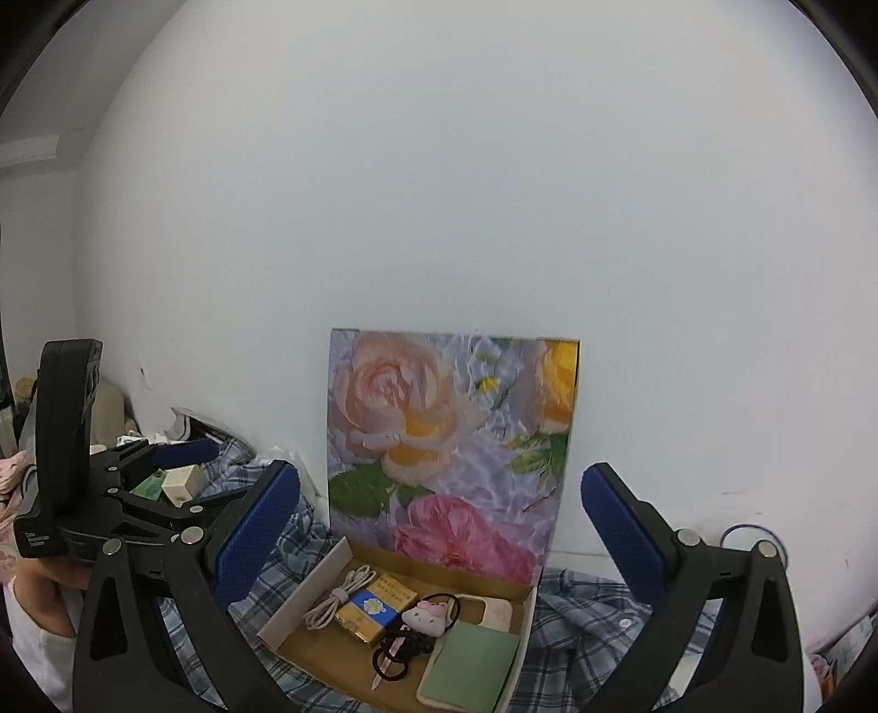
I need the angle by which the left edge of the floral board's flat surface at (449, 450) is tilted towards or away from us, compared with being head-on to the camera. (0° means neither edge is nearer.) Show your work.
Normal (right, down, forward): (-0.40, -0.01, -0.92)
Result: 22° away
